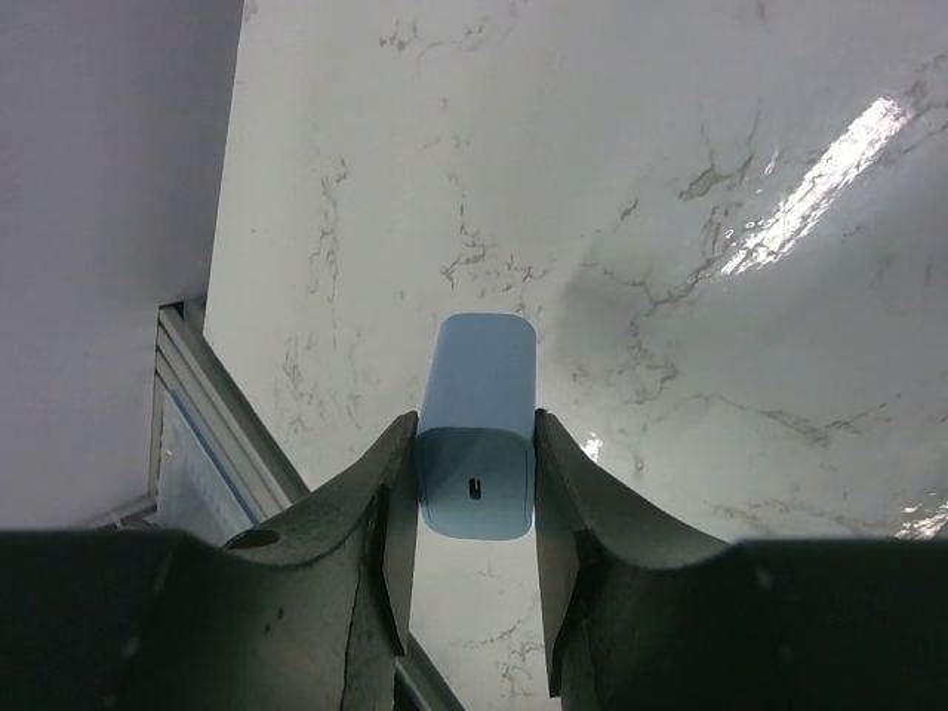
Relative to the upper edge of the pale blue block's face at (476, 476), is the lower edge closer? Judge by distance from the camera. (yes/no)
No
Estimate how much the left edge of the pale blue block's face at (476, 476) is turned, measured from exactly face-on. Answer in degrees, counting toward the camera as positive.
-4
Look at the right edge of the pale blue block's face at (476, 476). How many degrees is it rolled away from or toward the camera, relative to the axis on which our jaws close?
Toward by 3°
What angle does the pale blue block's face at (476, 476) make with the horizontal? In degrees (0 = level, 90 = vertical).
40°
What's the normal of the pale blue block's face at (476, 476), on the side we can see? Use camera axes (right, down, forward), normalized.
x=-0.06, y=0.52, z=-0.85
